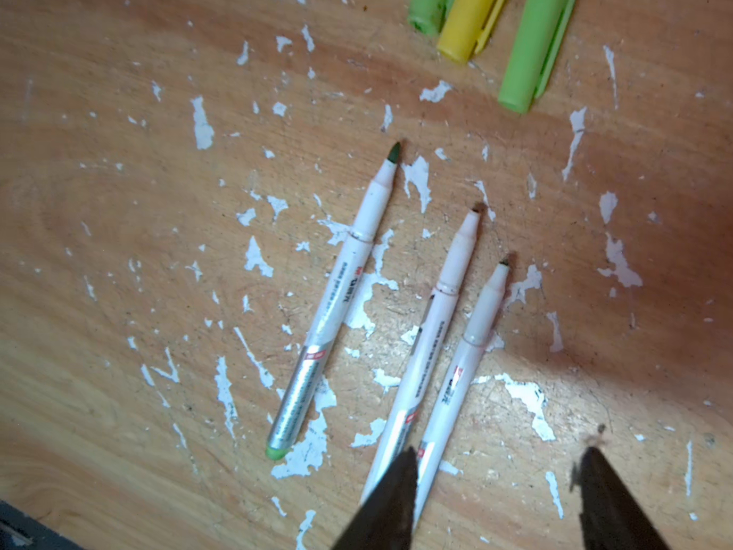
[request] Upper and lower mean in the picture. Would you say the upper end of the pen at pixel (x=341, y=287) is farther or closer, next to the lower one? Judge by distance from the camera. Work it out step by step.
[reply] Ends: upper (x=397, y=141); lower (x=273, y=460)
Axis, lower to upper (right, down, forward): (0.35, -0.87, -0.35)
Result: closer
